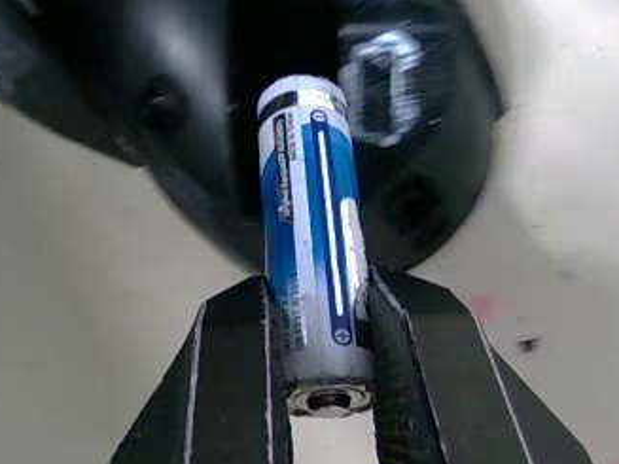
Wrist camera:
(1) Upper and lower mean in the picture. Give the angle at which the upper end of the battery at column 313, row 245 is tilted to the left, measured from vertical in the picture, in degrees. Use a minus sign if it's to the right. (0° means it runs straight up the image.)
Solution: 6
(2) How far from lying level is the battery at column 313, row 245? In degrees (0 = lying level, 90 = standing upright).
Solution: 28 deg
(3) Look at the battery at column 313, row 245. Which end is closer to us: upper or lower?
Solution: the lower end
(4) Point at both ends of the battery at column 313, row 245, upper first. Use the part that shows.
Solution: column 296, row 75 and column 330, row 416
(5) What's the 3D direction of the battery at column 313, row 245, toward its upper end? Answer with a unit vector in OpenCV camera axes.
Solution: (-0.08, -0.80, 0.59)
